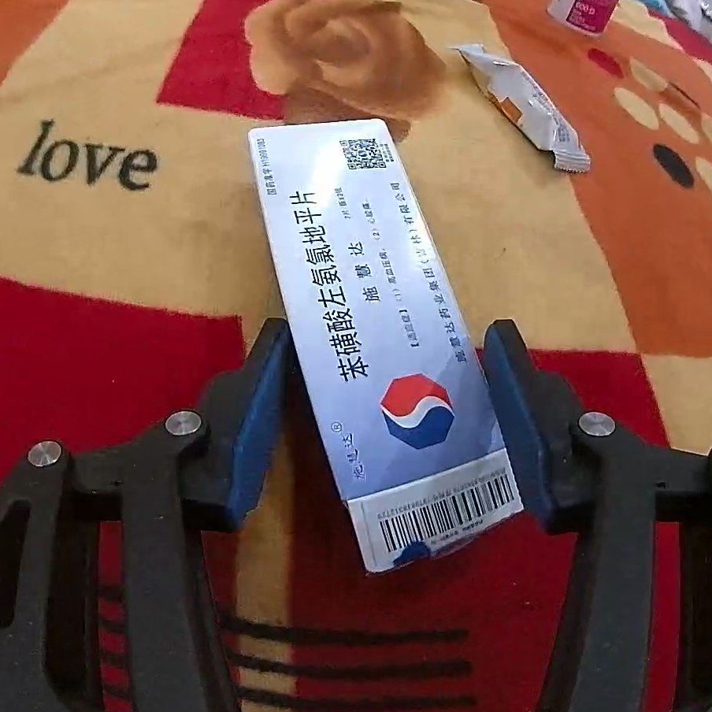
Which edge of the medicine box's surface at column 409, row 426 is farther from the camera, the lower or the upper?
Upper.
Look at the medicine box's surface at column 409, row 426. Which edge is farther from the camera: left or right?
Right.
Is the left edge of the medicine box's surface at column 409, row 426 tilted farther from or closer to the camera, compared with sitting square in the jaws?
Closer.
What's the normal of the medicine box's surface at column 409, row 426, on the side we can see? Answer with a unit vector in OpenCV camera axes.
(0.17, -0.30, -0.94)
